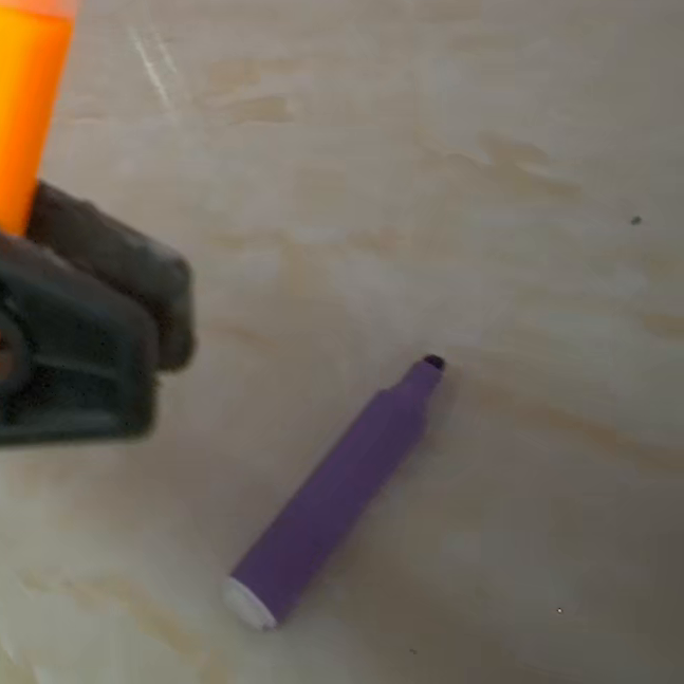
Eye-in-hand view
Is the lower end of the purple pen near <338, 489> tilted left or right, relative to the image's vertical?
left
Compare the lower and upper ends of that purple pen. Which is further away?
the upper end
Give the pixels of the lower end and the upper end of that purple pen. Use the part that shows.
<241, 617> and <439, 357>
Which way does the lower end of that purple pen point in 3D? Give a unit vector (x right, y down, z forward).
(-0.49, 0.69, -0.54)
